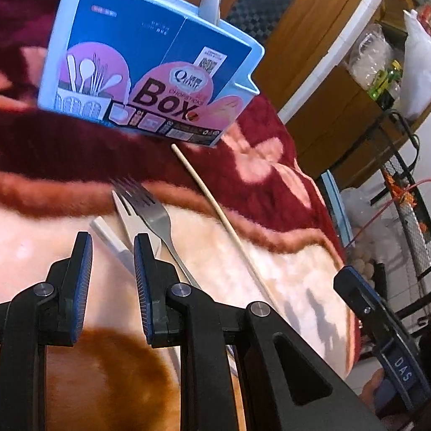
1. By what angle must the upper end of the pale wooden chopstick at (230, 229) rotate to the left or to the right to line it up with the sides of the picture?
turn it to the right by 32°
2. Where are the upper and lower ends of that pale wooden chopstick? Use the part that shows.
(172, 143) and (280, 318)
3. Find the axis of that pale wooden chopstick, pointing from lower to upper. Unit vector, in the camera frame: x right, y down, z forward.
x=-0.55, y=-0.83, z=0.04
